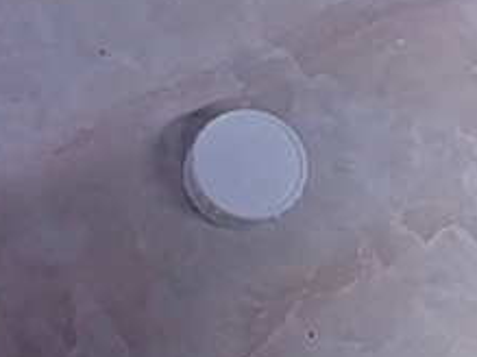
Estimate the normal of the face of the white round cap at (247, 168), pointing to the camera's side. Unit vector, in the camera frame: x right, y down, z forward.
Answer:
x=0.16, y=-0.26, z=-0.95
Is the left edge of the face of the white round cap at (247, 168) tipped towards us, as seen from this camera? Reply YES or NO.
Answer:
YES
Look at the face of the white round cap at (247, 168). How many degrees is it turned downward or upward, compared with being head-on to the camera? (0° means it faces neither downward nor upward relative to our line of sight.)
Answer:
16 degrees upward
